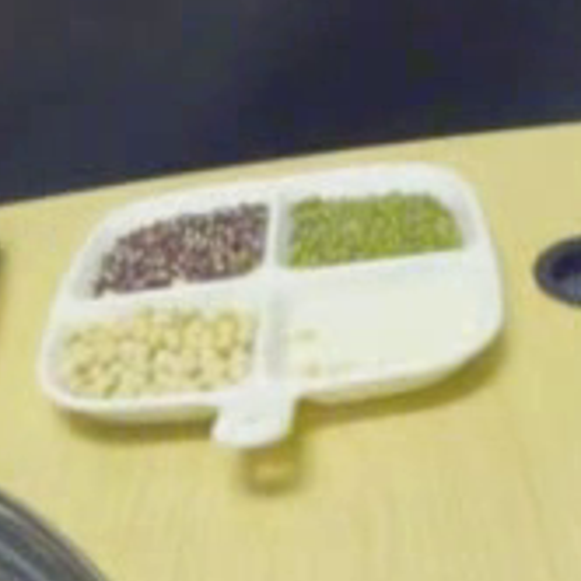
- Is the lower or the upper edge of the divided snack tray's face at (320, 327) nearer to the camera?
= the lower edge
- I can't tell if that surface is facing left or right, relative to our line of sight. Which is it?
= left
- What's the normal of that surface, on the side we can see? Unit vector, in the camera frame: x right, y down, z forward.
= [-0.18, -0.83, -0.52]
